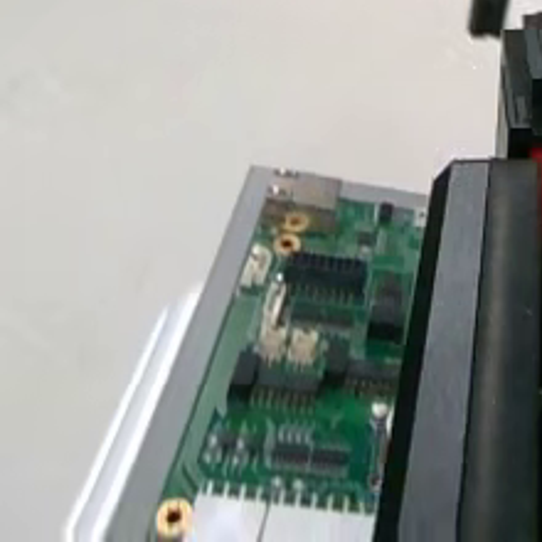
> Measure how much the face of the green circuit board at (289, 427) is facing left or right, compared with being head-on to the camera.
6 degrees right
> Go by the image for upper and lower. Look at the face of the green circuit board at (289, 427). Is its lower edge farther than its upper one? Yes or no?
no
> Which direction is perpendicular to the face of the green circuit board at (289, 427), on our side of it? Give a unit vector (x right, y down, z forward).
(0.08, -0.69, -0.72)
